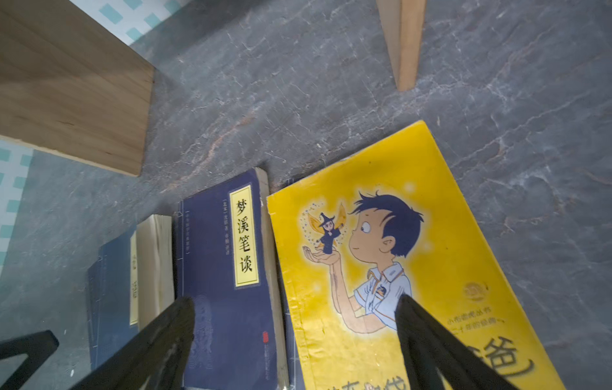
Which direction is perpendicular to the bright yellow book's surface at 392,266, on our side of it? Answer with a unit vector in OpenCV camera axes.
(-0.46, -0.16, -0.87)
